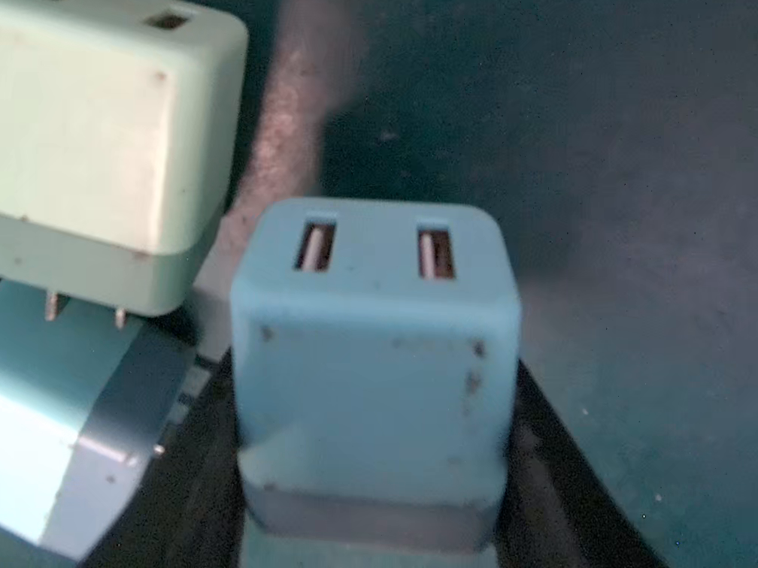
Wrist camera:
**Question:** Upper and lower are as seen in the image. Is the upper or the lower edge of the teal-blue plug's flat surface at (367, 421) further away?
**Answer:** The lower edge.

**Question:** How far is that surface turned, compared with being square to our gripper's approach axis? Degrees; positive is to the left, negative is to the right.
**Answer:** 2

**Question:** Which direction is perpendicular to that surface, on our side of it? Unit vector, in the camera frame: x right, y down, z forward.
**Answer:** x=0.01, y=0.53, z=-0.85

